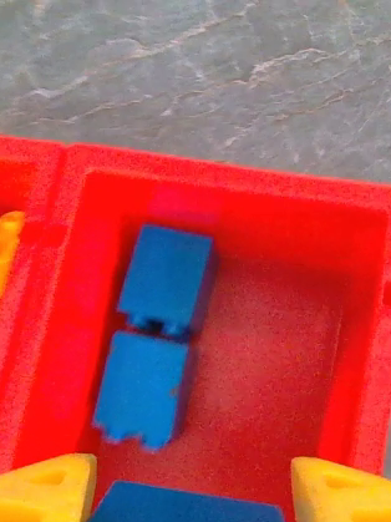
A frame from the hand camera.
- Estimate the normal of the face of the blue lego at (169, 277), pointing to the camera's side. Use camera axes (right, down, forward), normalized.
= [-0.14, -0.25, -0.96]
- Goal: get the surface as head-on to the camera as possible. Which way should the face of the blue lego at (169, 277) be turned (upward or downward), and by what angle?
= Turn it down by 13 deg
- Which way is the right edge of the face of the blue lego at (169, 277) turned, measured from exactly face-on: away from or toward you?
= Toward
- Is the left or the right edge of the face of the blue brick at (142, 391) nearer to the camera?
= Right
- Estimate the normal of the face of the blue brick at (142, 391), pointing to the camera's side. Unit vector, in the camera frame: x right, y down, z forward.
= [-0.14, -0.22, -0.96]
